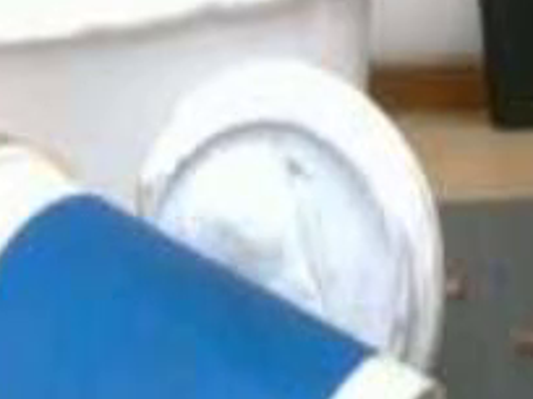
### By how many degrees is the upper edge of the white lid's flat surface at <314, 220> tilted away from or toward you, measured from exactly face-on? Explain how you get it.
Normal (right, down, forward): x=-0.12, y=-0.06, z=-0.99
Result: away from me by 3°

